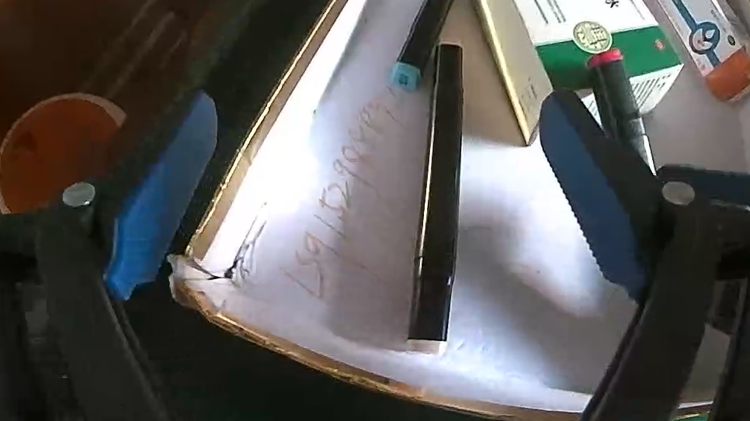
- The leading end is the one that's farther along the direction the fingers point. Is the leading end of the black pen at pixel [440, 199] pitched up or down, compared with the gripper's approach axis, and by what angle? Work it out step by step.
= Ends: upper [448, 44]; lower [426, 351]
Axis, lower to upper (right, down, forward): (0.13, -0.93, 0.36)
Fingers: (0.00, -0.70, 0.71)
Result: 24 degrees up
